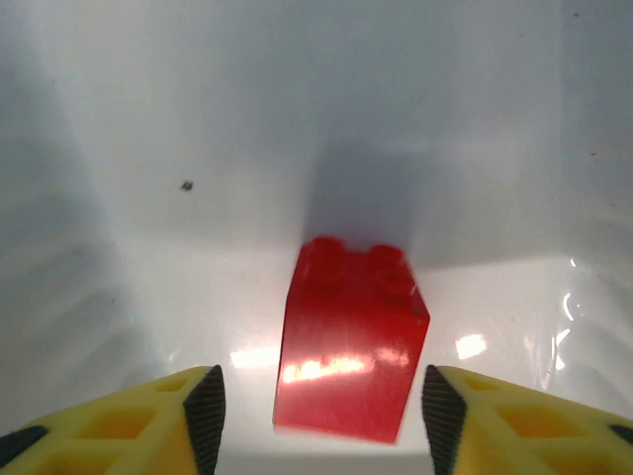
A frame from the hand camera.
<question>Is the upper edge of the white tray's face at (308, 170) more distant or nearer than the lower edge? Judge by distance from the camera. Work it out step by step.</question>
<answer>Normal (right, down, forward): (-0.11, 0.35, -0.93)
Result: nearer</answer>
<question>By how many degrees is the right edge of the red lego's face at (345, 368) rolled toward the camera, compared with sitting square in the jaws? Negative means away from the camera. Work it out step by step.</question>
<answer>Normal (right, down, forward): (-0.08, 0.34, -0.94)
Line between the fingertips: (1.00, -0.01, -0.01)
Result: 4</answer>
